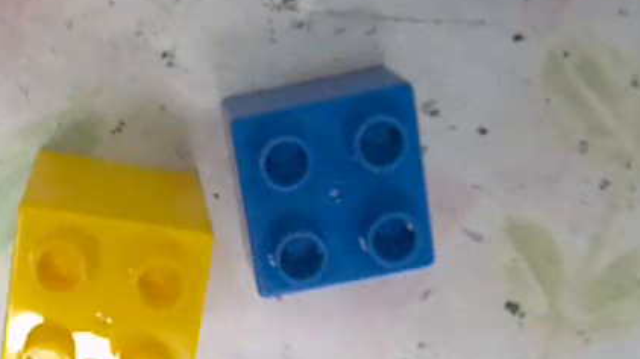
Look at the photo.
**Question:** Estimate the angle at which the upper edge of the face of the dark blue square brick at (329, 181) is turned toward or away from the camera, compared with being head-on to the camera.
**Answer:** toward by 13 deg

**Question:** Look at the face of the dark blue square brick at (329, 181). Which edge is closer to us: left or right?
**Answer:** left

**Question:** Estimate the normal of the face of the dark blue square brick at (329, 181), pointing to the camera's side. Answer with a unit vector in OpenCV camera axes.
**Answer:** (0.21, 0.22, -0.95)

